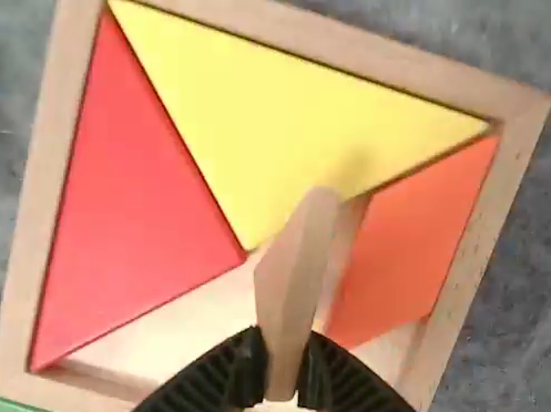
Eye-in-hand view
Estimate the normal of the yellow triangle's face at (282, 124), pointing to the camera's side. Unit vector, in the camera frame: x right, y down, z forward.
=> (-0.08, 0.10, -0.99)
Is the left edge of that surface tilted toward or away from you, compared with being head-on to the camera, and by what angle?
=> away from me by 4°
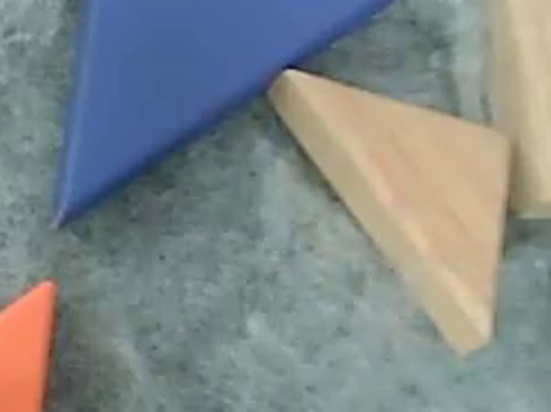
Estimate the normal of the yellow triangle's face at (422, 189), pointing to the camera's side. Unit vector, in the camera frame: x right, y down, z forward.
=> (0.31, -0.37, -0.87)
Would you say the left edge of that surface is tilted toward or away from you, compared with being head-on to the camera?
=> toward me
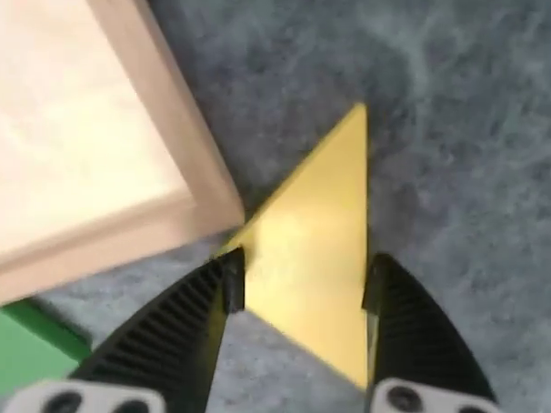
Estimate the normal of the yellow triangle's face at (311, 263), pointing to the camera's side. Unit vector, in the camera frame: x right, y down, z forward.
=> (-0.04, 0.47, -0.88)
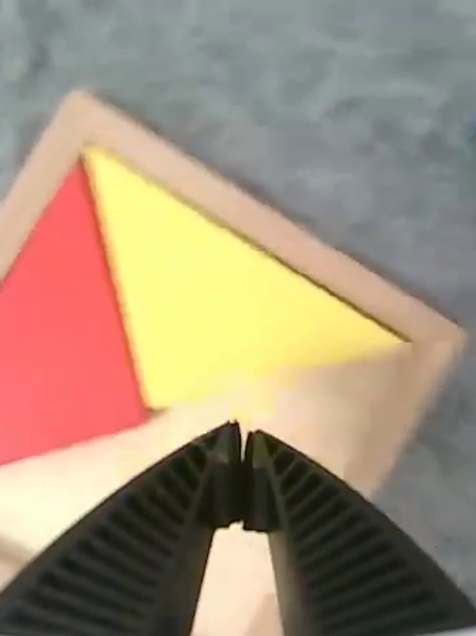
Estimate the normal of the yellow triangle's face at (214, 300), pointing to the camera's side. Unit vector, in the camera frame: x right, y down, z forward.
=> (0.05, -0.02, -1.00)
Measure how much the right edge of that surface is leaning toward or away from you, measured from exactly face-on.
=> away from me by 1°
